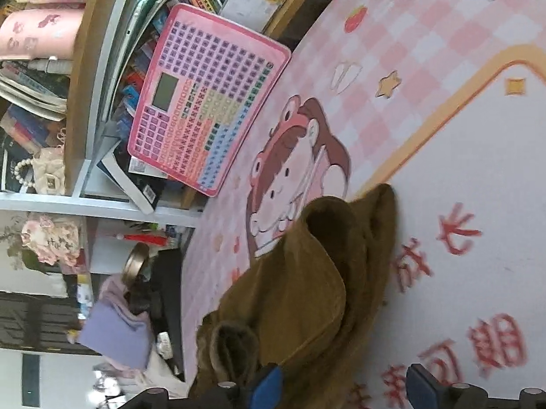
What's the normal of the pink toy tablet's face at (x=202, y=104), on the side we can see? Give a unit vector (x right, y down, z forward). (-0.27, 0.55, -0.79)
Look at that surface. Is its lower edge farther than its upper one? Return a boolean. true
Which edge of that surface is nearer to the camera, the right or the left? the right edge
